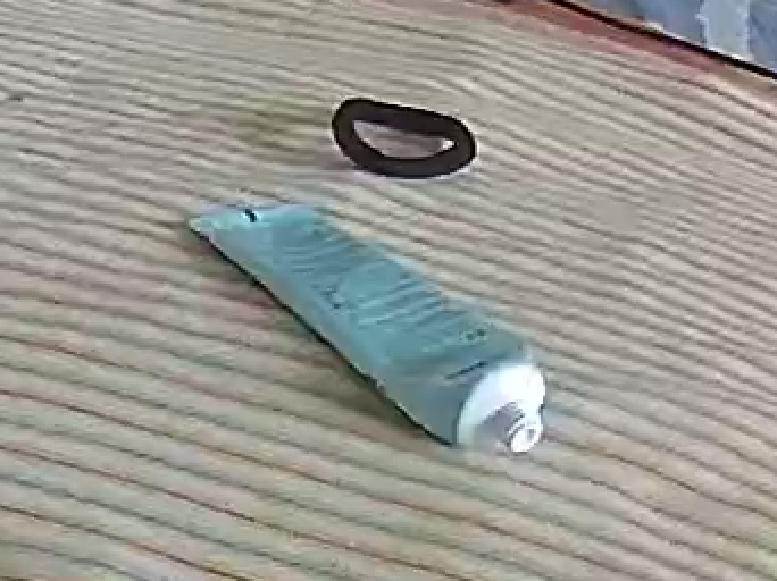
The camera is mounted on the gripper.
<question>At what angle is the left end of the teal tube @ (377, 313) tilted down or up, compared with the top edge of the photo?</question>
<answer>up by 36°</answer>
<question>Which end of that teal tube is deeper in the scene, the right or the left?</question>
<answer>the left end</answer>
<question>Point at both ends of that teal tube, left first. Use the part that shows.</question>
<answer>(206, 197) and (543, 438)</answer>
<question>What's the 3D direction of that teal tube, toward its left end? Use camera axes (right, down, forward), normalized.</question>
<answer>(-0.60, -0.42, 0.68)</answer>
